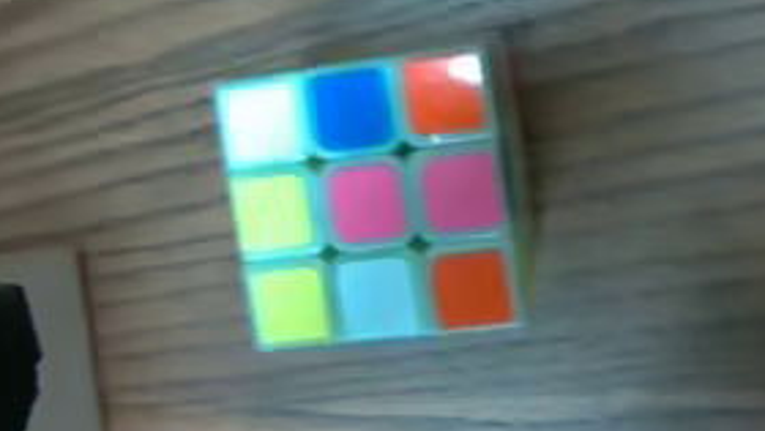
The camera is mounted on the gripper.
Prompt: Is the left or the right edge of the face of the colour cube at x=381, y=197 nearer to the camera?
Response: right

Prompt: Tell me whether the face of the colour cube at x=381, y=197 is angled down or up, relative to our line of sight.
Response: down

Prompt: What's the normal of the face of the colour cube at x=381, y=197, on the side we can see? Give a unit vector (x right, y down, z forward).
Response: [-0.21, 0.26, -0.94]

